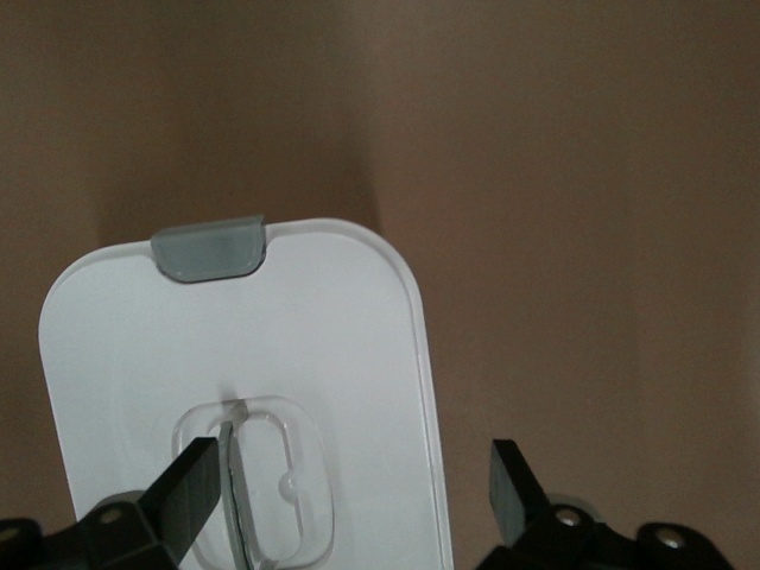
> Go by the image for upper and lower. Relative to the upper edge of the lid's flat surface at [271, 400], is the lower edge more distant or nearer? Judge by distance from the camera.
more distant
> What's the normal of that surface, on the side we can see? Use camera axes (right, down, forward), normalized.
(0.00, 0.15, -0.99)
